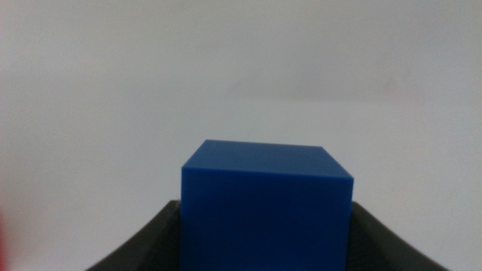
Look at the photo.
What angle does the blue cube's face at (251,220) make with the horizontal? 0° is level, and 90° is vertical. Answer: 8 degrees
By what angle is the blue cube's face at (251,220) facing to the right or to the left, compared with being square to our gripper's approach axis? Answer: right by 5 degrees
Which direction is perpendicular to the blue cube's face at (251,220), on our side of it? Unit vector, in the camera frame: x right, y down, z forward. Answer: x=0.08, y=0.02, z=-1.00
